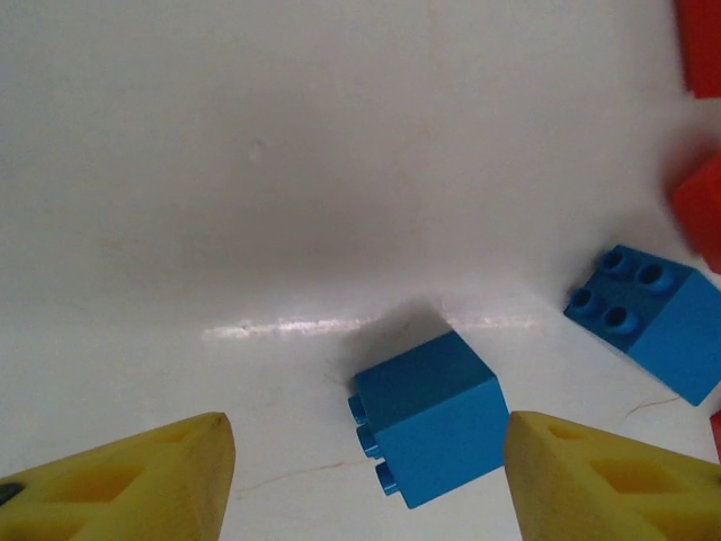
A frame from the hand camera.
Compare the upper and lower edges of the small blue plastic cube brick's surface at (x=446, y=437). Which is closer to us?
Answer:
the upper edge
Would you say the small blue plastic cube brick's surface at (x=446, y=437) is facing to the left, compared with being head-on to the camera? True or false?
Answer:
false
